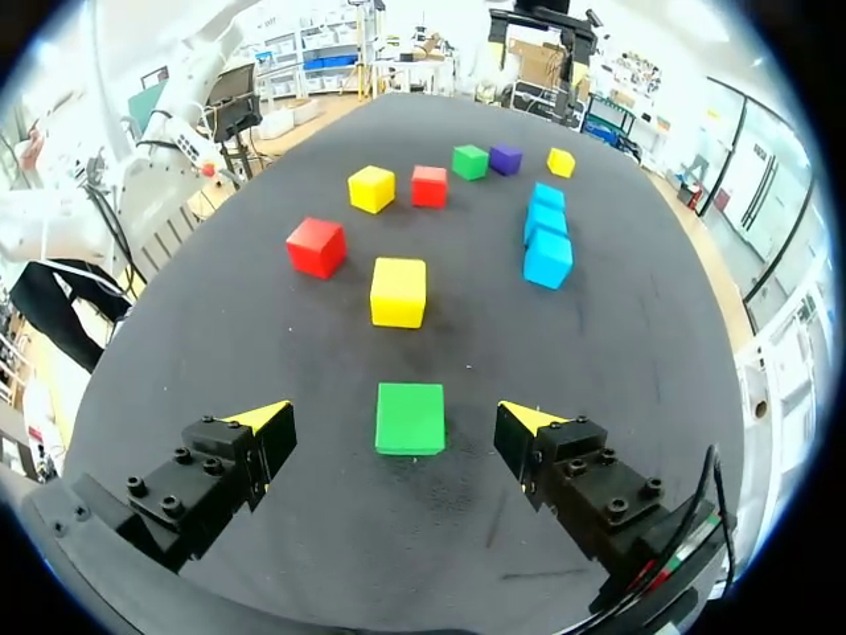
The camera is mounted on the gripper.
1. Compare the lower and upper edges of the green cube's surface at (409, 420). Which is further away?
Upper
